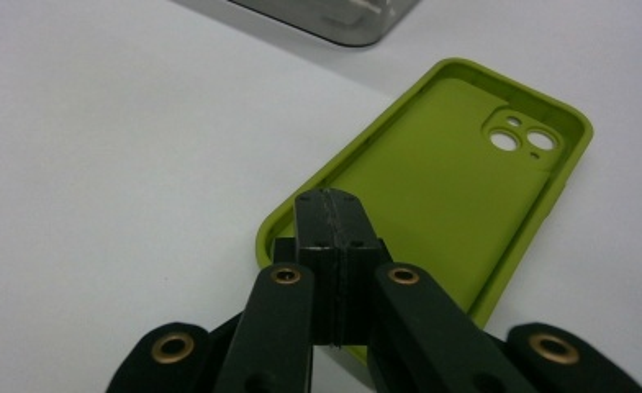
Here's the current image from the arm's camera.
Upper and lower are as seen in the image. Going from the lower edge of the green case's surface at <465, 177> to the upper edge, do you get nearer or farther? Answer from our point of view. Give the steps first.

Normal (right, down, forward): [0.08, -0.55, -0.83]
Result: farther

